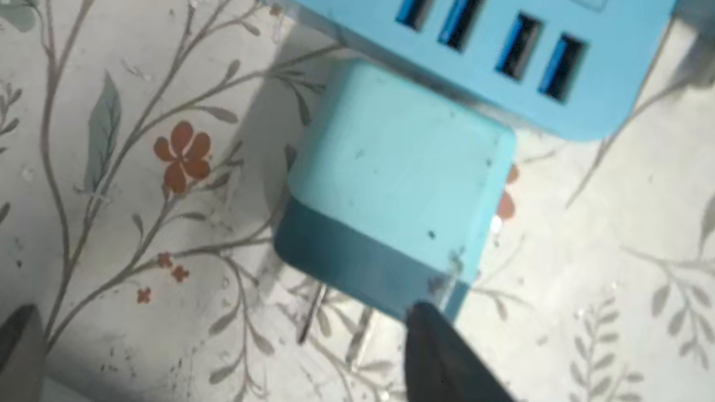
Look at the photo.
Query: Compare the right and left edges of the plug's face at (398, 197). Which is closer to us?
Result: left
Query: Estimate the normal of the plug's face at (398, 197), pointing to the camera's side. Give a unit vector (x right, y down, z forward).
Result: (0.18, 0.17, -0.97)
